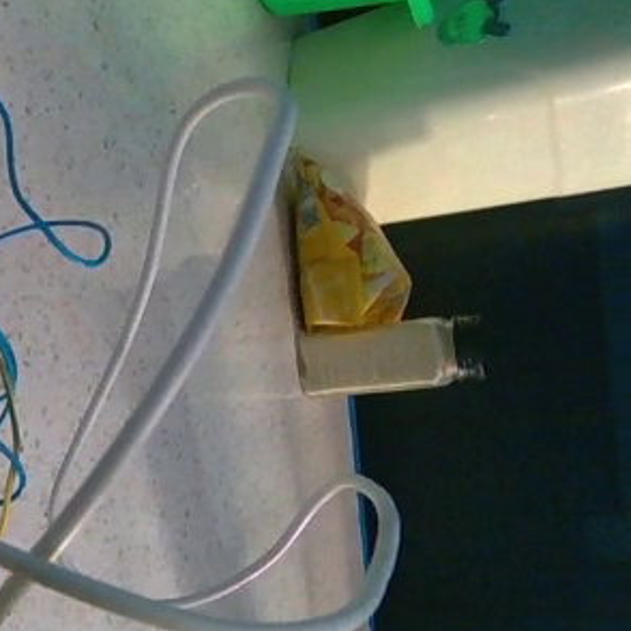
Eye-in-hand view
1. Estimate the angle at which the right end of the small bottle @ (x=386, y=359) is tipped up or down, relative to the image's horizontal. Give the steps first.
Ends: right (x=481, y=347); left (x=299, y=370)
Result: 7° up.
